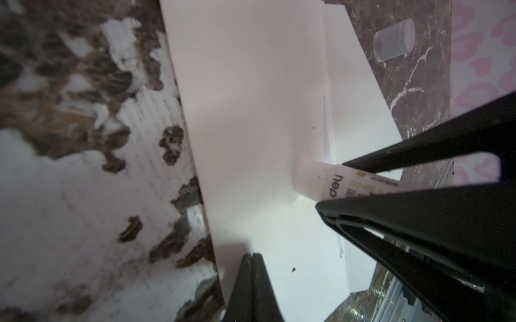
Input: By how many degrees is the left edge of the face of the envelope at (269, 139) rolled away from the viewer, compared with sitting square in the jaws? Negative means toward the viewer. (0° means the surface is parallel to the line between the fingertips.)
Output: -34
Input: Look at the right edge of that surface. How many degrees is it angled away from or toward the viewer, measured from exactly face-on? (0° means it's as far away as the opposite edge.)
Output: 41 degrees away
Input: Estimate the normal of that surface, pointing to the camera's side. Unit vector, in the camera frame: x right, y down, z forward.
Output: [0.60, 0.07, -0.79]
